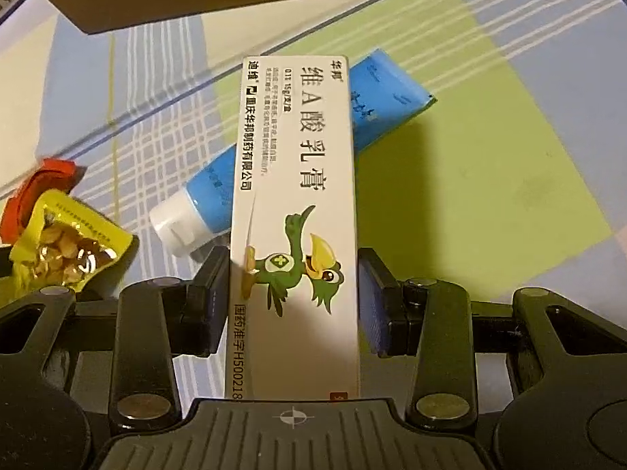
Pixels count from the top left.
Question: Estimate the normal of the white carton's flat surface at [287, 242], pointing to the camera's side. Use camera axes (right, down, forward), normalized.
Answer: (0.00, -0.35, -0.94)

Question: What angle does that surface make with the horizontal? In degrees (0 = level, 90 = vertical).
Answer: 20 degrees.

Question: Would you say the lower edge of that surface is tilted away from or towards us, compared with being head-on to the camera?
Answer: Towards us.

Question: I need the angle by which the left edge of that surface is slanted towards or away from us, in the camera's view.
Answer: 3 degrees away from us.

